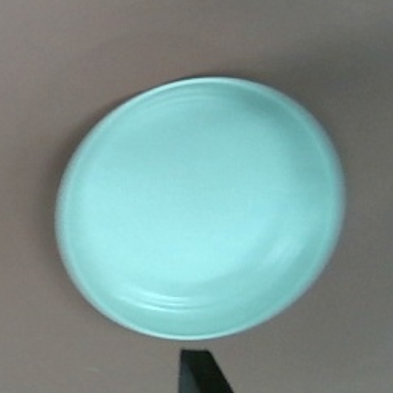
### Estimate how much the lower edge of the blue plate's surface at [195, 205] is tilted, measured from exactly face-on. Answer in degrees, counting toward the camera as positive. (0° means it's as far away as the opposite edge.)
-23

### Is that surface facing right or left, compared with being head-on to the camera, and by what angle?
right by 15 deg

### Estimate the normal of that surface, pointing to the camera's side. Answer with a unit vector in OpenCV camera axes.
x=0.24, y=0.36, z=-0.90

